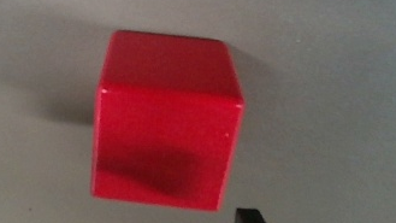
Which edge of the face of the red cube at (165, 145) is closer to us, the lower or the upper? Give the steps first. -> Normal (right, down, forward): x=0.06, y=0.50, z=-0.87
Result: Upper
